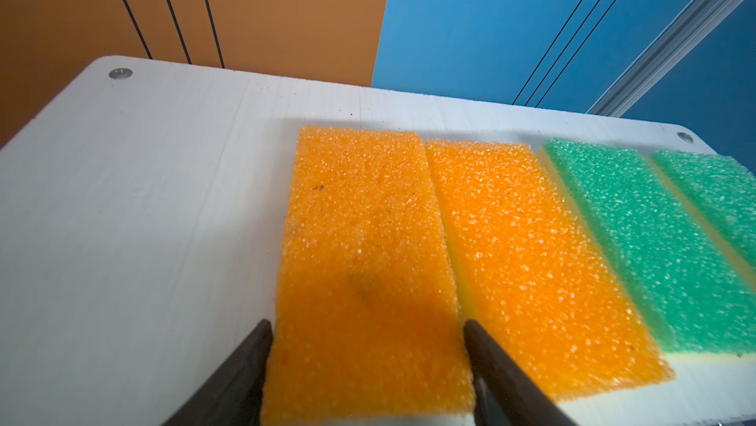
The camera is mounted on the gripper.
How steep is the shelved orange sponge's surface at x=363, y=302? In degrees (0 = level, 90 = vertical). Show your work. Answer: Normal (right, down, forward): (0.16, -0.60, -0.79)
Up: (0.19, -0.54, -0.82)
Result: 4°
